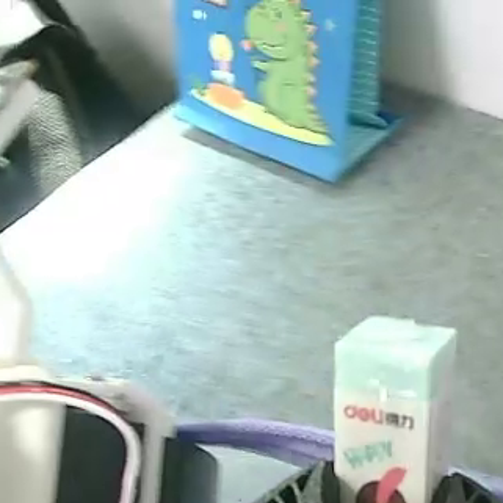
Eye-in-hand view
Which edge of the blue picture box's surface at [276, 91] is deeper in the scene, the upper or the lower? The lower edge
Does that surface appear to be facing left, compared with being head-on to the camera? Yes
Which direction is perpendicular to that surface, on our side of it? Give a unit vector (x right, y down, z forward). x=-0.71, y=0.29, z=-0.64
